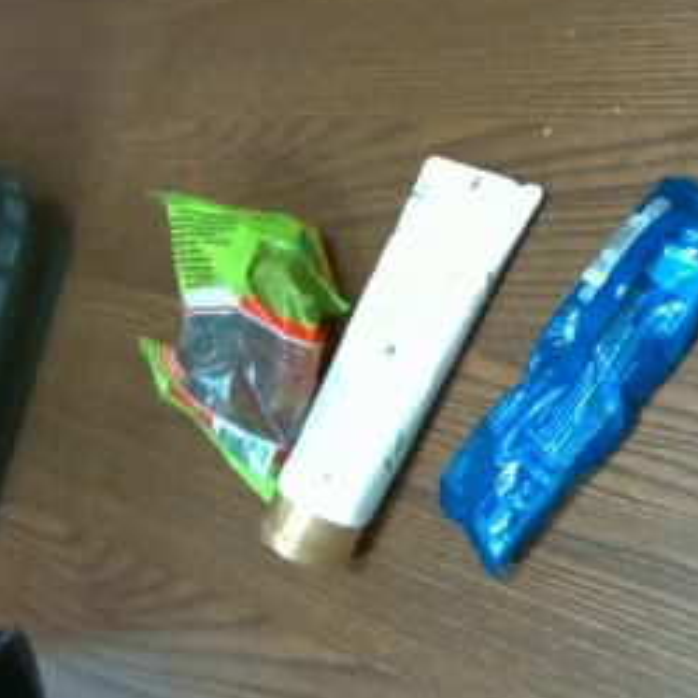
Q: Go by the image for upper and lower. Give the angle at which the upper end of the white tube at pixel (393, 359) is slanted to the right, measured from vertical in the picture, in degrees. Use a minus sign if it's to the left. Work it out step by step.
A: Ends: upper (493, 163); lower (290, 559)
Result: 27
